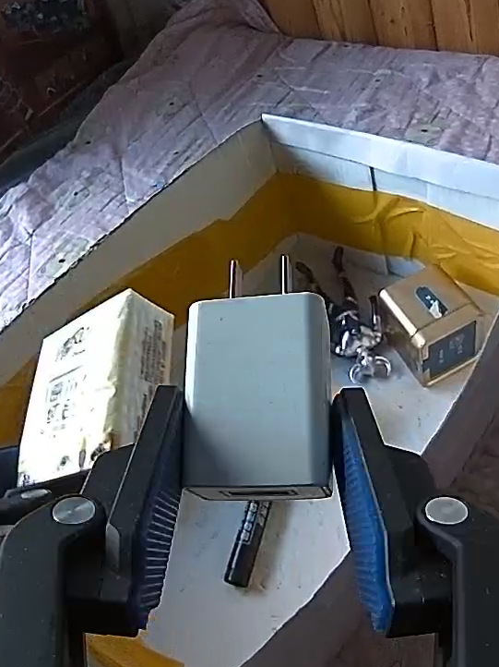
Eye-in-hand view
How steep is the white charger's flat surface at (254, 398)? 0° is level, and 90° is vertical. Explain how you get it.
Normal (right, down, forward): (-0.20, -0.34, -0.92)
Up: (-0.28, -0.62, -0.73)
Result: 20°
